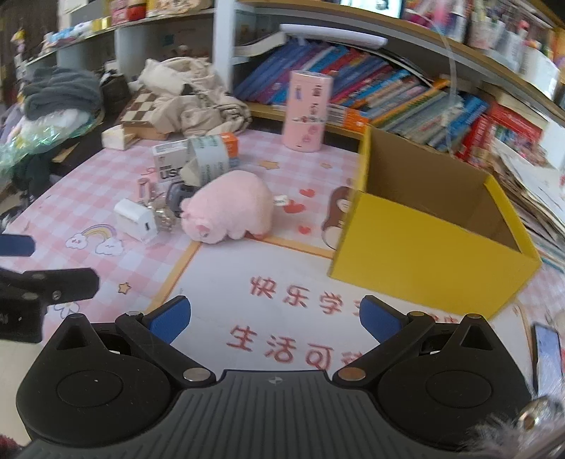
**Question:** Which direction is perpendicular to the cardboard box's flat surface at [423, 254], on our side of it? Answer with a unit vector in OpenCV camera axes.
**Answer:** x=-0.32, y=0.61, z=-0.72

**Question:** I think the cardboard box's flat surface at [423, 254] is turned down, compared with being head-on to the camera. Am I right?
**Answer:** Yes.

